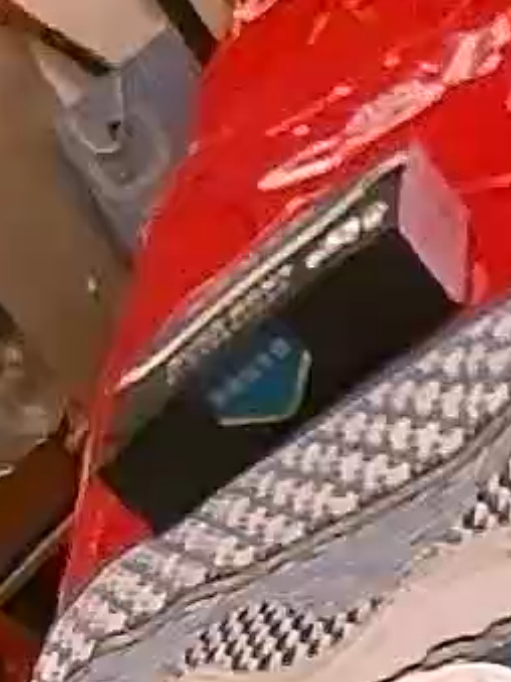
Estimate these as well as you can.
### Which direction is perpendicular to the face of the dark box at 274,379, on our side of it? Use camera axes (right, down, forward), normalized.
x=-0.25, y=0.36, z=-0.90

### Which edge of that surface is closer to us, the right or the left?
Right

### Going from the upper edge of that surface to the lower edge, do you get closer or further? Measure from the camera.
Further

